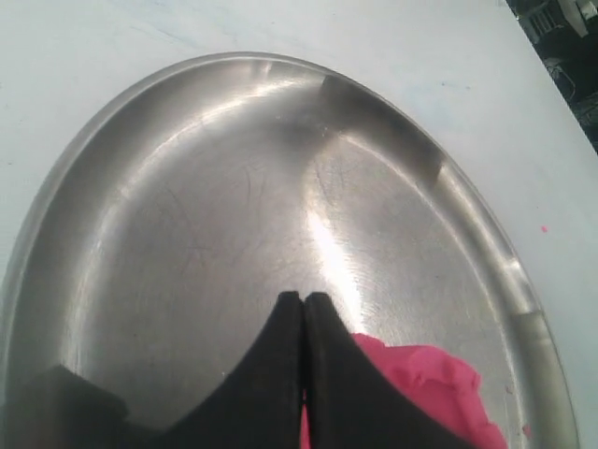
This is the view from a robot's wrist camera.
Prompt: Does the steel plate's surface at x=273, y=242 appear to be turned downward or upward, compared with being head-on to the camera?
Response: Upward.

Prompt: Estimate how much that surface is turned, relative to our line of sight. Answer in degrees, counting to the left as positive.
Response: -36

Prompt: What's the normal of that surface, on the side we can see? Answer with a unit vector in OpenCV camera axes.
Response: (0.59, -0.38, -0.71)

